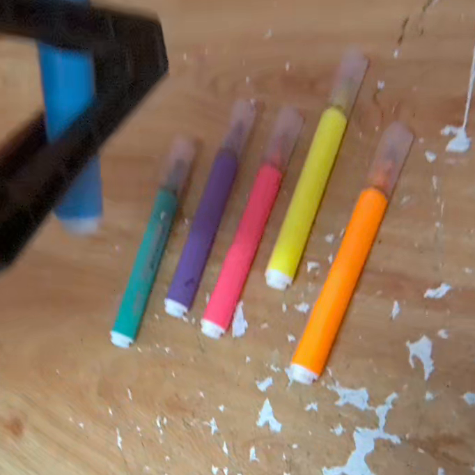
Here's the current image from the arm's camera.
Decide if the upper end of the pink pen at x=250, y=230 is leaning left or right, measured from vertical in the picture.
Right.
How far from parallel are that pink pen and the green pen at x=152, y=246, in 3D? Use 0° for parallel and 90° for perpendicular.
6 degrees.
